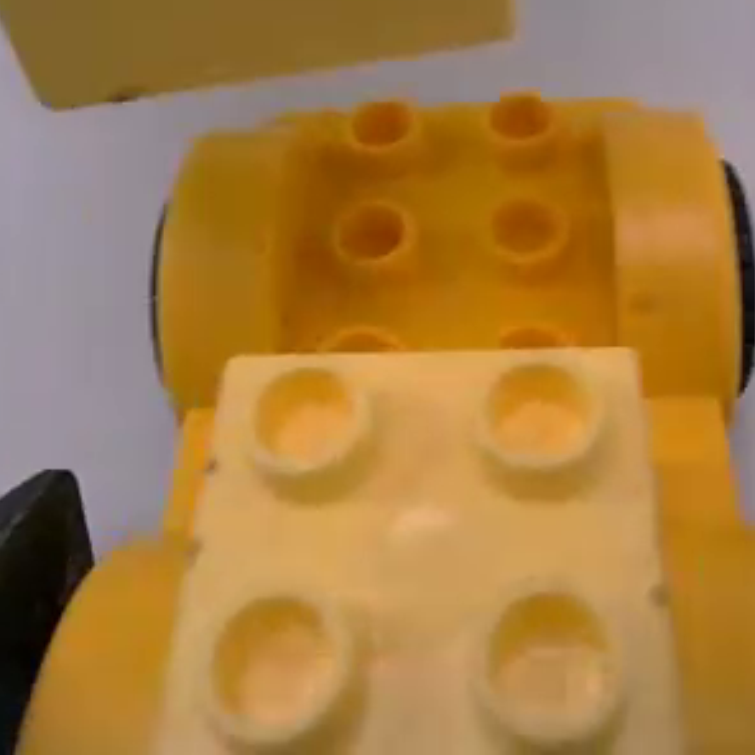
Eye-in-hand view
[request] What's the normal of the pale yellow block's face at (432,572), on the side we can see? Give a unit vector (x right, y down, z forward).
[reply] (-0.13, -0.55, -0.83)
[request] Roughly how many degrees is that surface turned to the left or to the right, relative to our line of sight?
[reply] 6° left
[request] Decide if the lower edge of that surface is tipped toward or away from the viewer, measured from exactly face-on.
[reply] Toward
